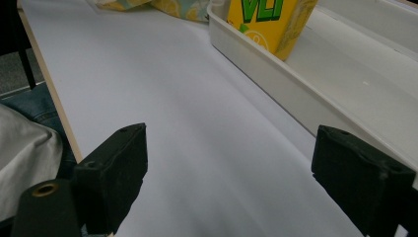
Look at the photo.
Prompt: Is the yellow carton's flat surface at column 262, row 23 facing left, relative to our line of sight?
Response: Yes.

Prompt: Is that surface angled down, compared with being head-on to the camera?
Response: Yes.

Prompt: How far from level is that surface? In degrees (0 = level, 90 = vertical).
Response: 79 degrees.

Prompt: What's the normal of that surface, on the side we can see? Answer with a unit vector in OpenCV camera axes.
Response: x=-0.61, y=0.48, z=-0.63

